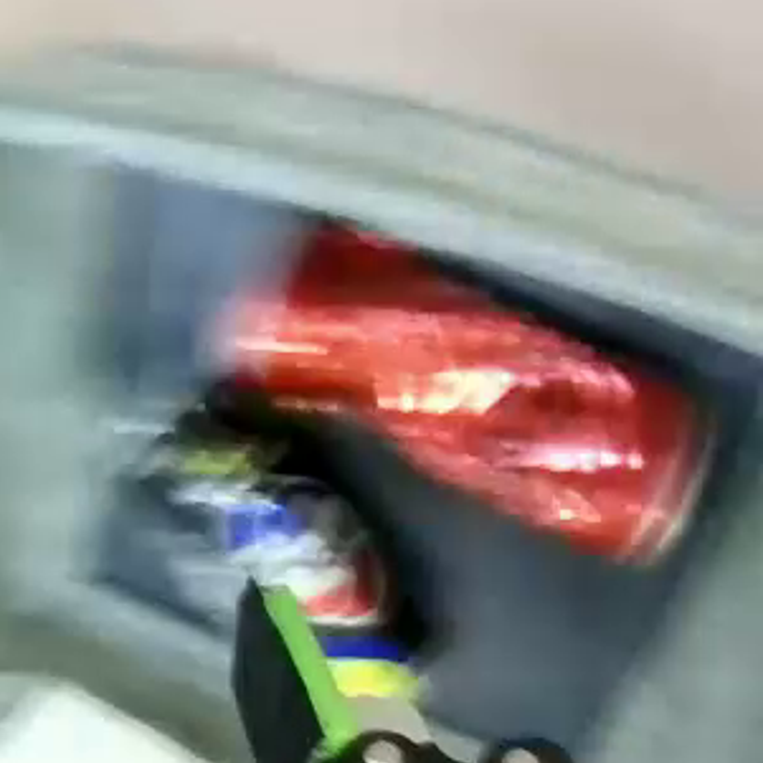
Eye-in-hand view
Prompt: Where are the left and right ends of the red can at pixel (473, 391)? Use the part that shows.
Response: (249, 278) and (689, 514)

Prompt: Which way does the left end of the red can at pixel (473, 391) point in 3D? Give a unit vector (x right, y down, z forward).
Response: [-0.89, -0.43, -0.14]

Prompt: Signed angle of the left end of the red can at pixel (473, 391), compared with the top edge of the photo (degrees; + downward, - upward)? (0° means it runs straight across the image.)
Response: -28

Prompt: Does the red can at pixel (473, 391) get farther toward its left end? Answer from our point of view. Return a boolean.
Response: False

